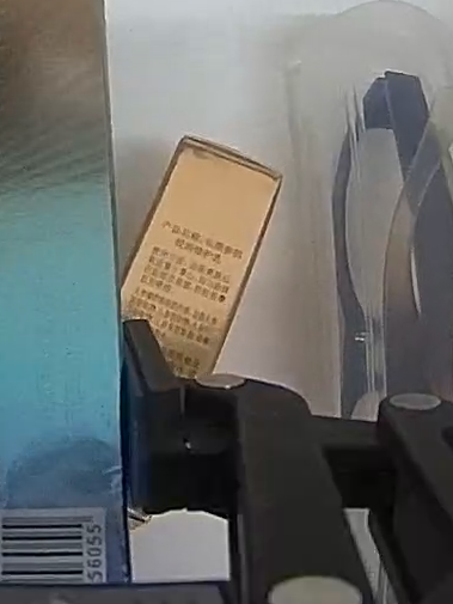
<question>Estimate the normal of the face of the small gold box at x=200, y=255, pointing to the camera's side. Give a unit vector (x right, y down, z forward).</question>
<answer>x=0.17, y=-0.24, z=-0.96</answer>
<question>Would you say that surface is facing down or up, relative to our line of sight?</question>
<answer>Up.</answer>
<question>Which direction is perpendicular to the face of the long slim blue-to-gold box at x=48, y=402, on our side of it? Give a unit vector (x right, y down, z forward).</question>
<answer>x=0.15, y=-0.48, z=-0.86</answer>
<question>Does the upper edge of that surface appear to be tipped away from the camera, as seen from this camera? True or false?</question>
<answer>True.</answer>
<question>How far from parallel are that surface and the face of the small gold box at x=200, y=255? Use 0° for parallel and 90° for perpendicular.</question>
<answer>15 degrees.</answer>
